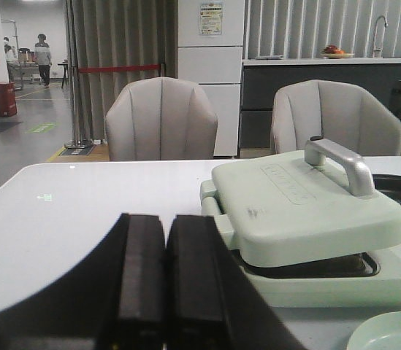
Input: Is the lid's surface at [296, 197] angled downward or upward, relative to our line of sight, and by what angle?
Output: Up by 64 deg.
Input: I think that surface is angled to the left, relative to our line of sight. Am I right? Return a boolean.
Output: True
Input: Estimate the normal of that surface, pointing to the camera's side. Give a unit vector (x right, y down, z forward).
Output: x=-0.17, y=-0.92, z=-0.35
